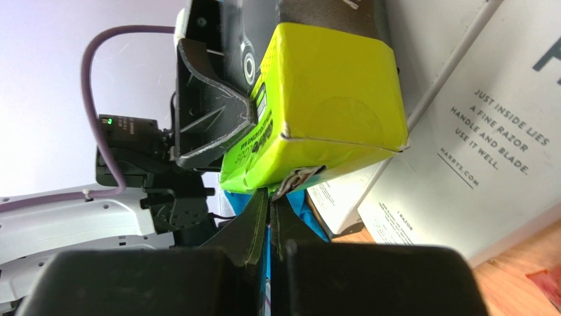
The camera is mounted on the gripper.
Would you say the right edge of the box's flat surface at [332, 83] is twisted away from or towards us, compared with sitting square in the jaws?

Away from us

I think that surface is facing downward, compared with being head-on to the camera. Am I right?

No

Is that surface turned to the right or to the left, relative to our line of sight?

To the right

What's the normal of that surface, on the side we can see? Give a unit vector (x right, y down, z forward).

x=0.23, y=-0.23, z=-0.94

